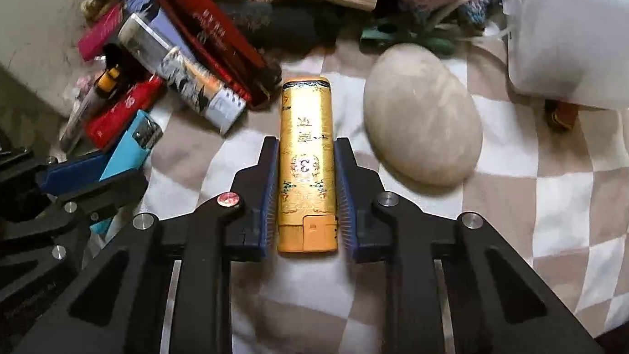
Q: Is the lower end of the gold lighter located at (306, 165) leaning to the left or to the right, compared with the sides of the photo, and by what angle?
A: Right by 1°
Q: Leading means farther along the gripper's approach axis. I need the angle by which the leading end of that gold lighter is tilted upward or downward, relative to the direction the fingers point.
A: Up by 47°
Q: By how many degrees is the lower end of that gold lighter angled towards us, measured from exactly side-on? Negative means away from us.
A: 11
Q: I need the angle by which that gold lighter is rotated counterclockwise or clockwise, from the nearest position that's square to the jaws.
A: CCW by 2°
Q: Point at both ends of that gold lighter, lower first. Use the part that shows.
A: (308, 252) and (304, 76)
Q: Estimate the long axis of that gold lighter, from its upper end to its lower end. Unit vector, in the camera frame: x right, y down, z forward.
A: [0.03, 0.99, -0.13]
